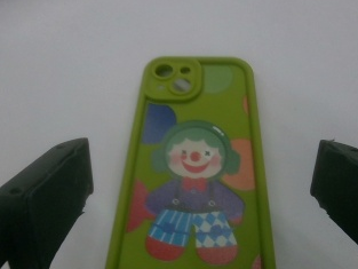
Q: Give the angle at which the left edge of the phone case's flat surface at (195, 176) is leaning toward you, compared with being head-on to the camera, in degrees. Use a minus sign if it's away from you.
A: 0
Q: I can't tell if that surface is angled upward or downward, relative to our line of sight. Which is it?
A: Upward
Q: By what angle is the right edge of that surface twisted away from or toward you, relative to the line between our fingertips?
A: Toward me by 4 deg
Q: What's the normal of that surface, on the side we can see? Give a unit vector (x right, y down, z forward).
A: [-0.05, -0.52, -0.85]
